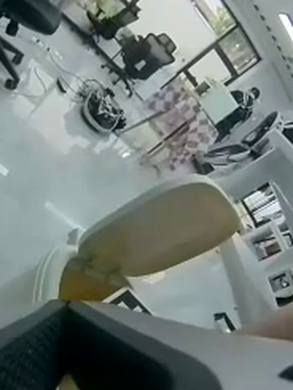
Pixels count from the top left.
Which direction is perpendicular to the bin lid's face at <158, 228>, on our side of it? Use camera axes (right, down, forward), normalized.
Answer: [0.15, 0.74, -0.66]
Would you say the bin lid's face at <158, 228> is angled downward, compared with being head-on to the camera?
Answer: yep
